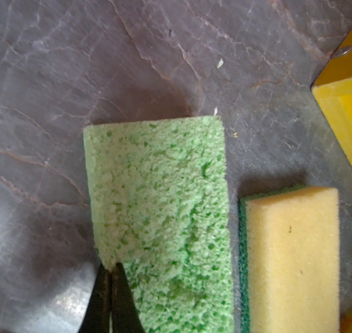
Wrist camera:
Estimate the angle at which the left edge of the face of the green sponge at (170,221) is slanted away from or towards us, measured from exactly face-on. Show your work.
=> Normal (right, down, forward): [0.47, 0.04, -0.88]
Result: towards by 27 degrees
